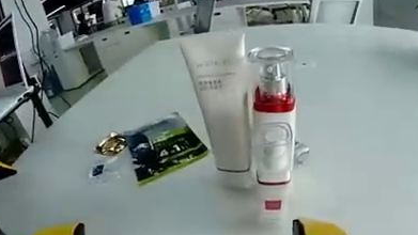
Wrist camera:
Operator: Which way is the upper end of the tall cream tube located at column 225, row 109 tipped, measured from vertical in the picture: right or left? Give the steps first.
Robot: Ends: upper column 211, row 31; lower column 236, row 188
Result: Left
